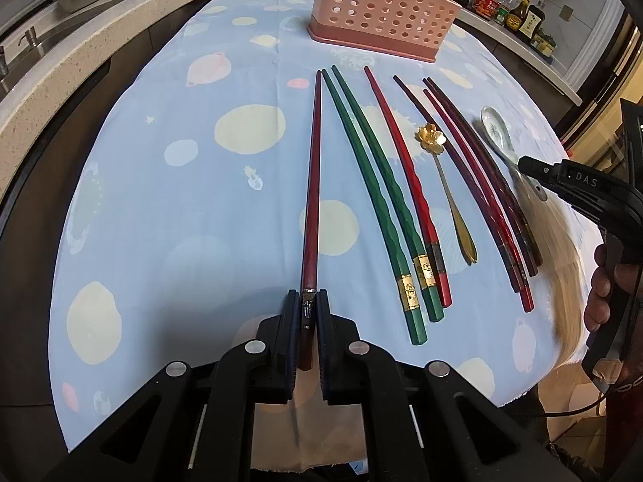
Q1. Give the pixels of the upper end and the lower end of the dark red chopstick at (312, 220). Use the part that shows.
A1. (318, 70) and (304, 370)

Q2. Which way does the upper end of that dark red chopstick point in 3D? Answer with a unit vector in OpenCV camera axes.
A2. (0.03, -0.91, 0.41)

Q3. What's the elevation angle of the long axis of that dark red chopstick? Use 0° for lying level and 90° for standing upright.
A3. 1°

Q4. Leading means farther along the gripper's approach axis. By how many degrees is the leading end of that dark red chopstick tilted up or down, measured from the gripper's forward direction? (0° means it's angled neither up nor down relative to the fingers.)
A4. 48° up

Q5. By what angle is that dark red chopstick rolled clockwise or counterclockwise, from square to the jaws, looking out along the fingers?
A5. 4° clockwise

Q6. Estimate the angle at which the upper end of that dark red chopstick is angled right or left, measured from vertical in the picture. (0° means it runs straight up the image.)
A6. 3° right

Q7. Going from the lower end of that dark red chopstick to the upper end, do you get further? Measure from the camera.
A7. Yes

